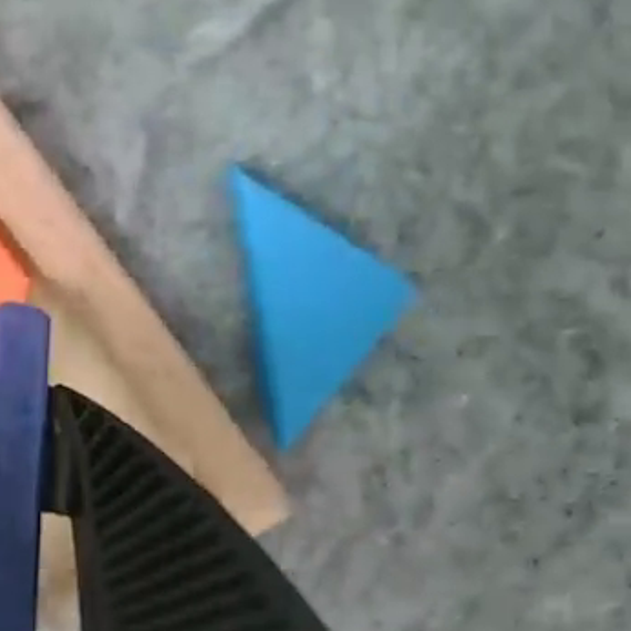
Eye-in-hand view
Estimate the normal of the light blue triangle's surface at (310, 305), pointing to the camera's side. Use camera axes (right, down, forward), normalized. (0.29, 0.33, -0.90)
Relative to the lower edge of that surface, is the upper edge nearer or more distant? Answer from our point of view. nearer
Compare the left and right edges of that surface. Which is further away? right
